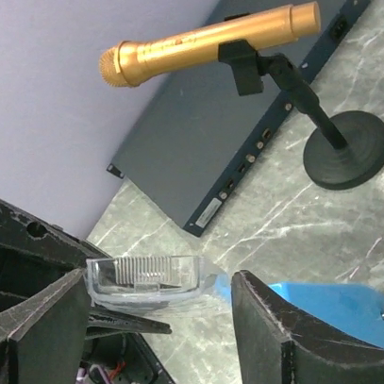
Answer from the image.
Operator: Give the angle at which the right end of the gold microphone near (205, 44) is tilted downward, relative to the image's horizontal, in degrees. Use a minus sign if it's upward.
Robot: -15
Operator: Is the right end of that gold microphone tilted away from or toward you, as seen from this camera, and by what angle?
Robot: Toward me by 24°
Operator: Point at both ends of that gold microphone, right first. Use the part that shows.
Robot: (319, 13) and (100, 73)
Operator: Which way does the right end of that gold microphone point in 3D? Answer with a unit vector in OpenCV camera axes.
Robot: [0.89, -0.07, -0.46]
